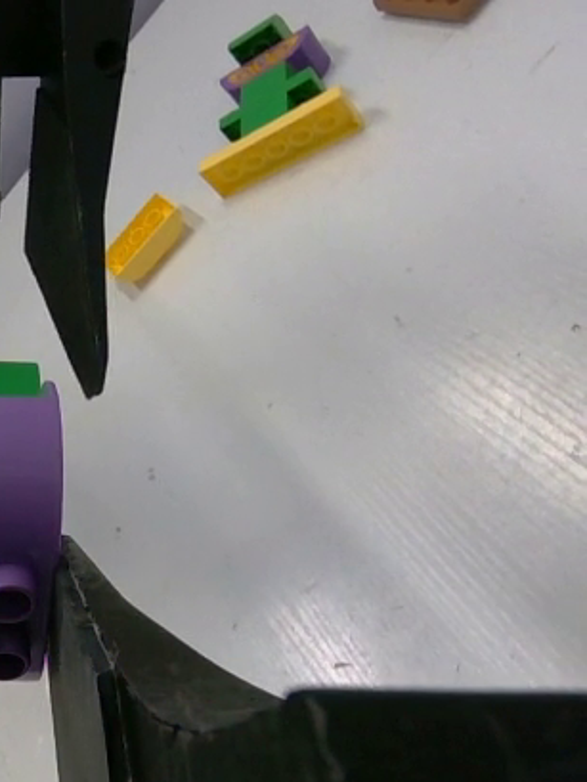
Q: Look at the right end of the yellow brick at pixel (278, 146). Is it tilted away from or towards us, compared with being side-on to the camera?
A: Towards
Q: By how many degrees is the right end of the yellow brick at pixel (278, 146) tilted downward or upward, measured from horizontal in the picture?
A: 28° up
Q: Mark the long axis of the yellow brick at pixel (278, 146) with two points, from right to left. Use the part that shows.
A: (356, 104) and (206, 185)
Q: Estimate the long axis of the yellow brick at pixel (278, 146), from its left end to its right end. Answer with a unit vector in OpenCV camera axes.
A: [0.89, -0.28, -0.36]
